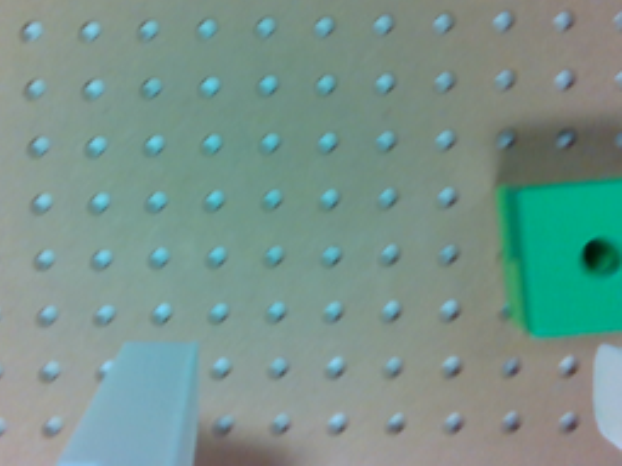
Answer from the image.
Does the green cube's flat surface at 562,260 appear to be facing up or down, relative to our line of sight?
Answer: Down.
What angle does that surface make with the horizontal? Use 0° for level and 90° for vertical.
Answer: 4°.
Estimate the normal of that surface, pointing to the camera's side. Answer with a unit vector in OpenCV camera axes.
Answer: (0.01, 0.11, -0.99)
